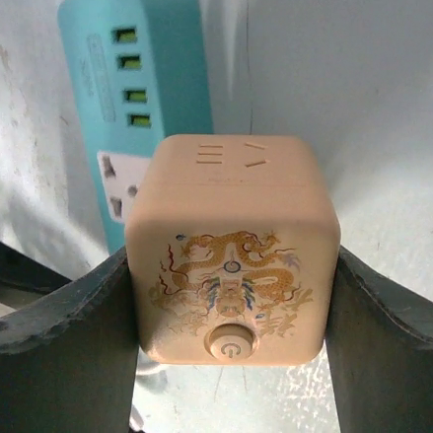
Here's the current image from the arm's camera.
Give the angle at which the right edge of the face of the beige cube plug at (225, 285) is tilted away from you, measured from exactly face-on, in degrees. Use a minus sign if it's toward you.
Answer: -1
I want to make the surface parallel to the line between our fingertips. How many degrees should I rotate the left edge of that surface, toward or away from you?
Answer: 0°
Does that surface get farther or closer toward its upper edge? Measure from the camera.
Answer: closer
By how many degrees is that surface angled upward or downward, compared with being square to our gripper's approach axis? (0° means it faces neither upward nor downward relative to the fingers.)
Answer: 23° up
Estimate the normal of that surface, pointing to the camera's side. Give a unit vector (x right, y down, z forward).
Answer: (-0.04, 0.50, -0.86)
